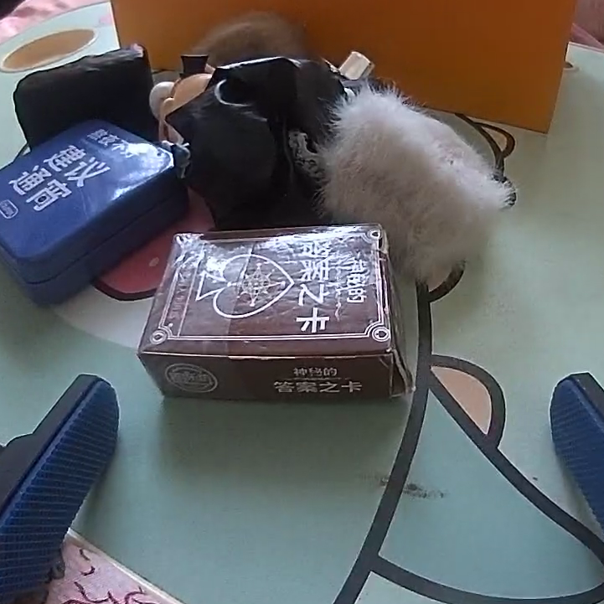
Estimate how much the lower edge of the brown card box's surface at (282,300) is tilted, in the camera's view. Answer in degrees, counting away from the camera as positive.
-41
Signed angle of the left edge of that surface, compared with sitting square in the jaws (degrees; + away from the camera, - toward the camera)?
4
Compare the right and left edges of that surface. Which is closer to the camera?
right
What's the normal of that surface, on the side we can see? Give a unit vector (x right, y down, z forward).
x=-0.12, y=-0.64, z=-0.76
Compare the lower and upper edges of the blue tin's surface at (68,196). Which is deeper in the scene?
upper
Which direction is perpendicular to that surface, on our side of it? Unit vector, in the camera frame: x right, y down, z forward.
x=-0.06, y=-0.64, z=-0.77
